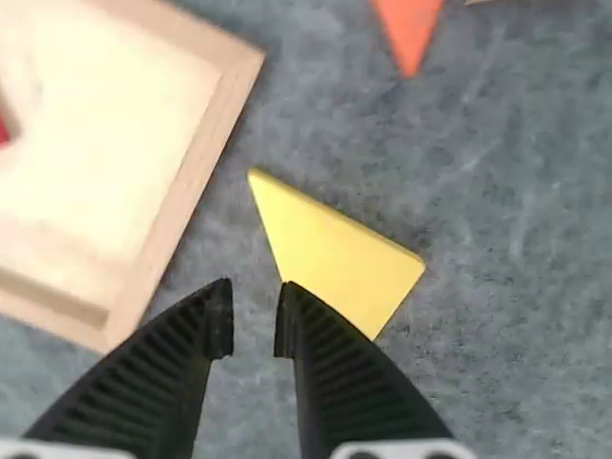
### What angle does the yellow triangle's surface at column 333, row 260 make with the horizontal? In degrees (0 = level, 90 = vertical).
4°

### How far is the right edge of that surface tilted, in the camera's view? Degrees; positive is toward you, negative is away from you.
-6

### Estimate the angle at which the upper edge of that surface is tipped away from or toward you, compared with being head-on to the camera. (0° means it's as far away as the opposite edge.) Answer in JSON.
{"direction": "toward", "degrees": 25}

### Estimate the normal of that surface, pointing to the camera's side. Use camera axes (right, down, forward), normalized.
x=0.05, y=0.36, z=-0.93

